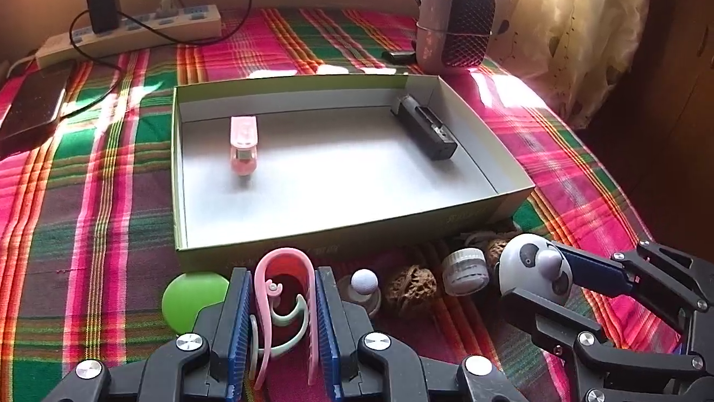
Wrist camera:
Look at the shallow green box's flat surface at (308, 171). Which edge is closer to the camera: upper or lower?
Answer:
lower
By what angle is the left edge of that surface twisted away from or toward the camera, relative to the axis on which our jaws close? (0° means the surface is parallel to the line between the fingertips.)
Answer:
3 deg toward
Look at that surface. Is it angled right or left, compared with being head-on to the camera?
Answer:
right
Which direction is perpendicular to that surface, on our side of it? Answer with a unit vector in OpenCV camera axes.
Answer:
[0.24, -0.63, -0.74]
